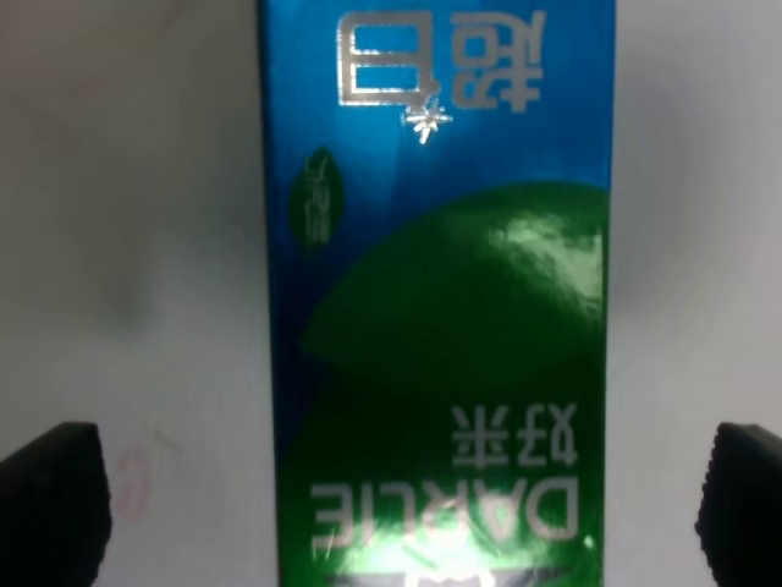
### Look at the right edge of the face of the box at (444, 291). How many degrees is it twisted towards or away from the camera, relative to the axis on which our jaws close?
0°

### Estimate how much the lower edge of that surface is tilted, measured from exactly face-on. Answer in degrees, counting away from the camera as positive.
9

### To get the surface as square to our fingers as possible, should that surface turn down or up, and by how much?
Turn it down by 13°

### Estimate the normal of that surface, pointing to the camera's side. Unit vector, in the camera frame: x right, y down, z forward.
(0.03, 0.16, -0.99)

